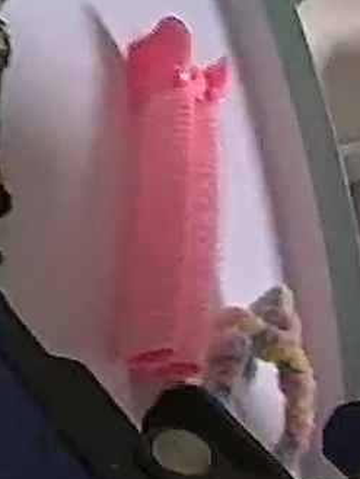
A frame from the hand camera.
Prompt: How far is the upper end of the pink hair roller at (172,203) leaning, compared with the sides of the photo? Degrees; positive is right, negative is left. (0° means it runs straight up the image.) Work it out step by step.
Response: Ends: upper (173,16); lower (152,389)
Result: 3

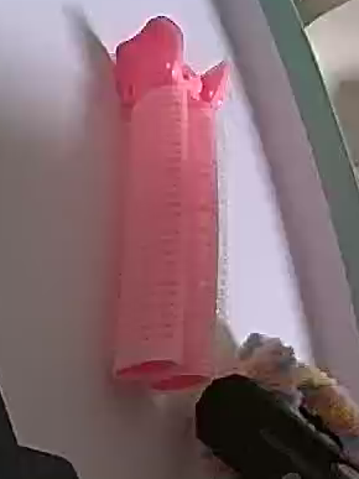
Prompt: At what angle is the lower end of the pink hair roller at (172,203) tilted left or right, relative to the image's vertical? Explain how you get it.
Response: Ends: lower (162,389); upper (169,16)
Result: 1° left.

